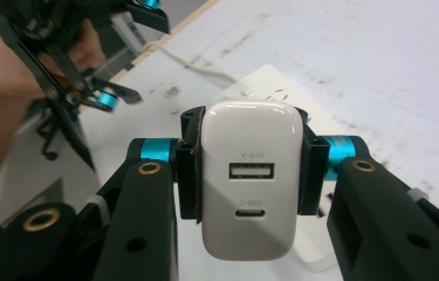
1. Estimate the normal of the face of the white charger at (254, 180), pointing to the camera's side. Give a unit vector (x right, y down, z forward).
[-0.04, 0.18, -0.98]
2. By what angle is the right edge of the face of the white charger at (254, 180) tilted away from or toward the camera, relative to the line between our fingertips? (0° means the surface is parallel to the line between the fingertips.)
2 degrees toward
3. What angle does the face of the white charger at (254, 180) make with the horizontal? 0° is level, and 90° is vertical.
53 degrees
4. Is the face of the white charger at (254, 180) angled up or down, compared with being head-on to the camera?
down
